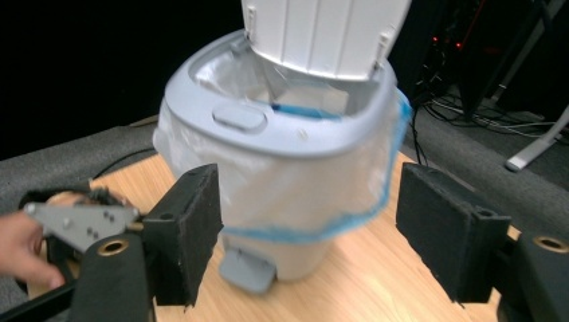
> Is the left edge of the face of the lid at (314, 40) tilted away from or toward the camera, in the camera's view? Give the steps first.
Normal (right, down, forward): (-0.40, 0.51, -0.76)
Result: Away
